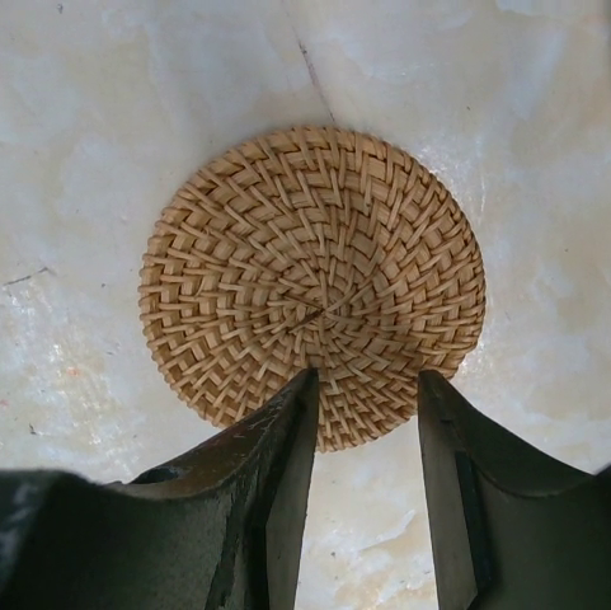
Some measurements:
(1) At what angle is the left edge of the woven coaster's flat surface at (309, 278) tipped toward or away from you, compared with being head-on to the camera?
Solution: 1 degree away from me
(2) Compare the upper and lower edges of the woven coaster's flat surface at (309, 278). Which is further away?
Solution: the lower edge
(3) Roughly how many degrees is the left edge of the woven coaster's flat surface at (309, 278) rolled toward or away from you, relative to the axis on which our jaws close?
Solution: 6 degrees toward me
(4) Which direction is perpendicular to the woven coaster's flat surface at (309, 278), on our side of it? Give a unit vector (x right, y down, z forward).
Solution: x=-0.03, y=0.28, z=-0.96
